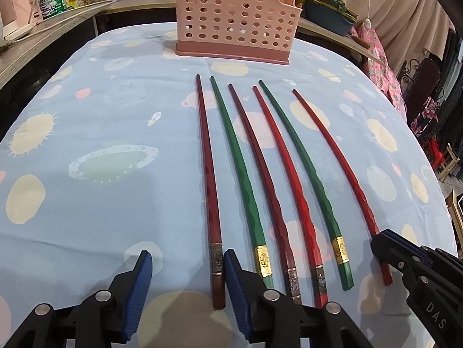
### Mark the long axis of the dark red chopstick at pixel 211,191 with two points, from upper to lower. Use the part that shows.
197,74 and 219,309

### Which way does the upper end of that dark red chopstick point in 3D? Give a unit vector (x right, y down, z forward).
[-0.13, -0.82, 0.56]

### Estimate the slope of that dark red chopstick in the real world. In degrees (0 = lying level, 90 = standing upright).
1 degree

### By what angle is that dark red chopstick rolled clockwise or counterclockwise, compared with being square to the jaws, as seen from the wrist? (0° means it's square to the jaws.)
CCW by 2 degrees

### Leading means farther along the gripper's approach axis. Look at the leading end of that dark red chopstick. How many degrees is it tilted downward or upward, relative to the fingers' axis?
Up by 46 degrees

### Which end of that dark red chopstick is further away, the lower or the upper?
Upper

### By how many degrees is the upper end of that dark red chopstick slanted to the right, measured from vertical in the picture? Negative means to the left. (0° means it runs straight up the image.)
-5

